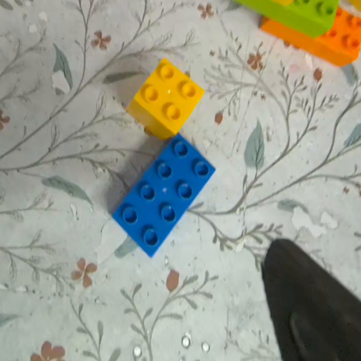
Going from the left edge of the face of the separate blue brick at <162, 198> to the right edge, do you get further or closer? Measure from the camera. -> Further
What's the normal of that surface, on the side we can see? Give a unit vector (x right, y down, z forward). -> (0.20, 0.00, -0.98)
